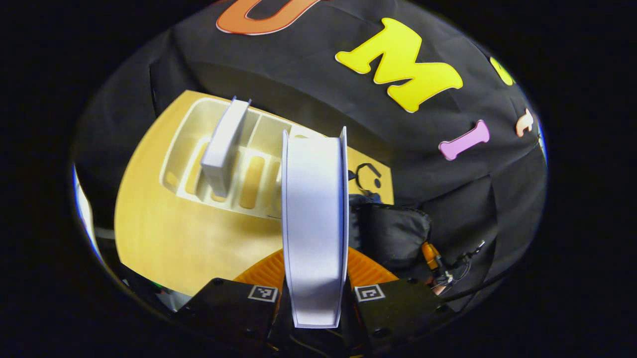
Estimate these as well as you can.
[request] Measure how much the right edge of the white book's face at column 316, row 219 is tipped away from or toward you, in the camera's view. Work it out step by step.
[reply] Normal (right, down, forward): [0.05, -0.15, -0.99]
Result: Away by 2 degrees
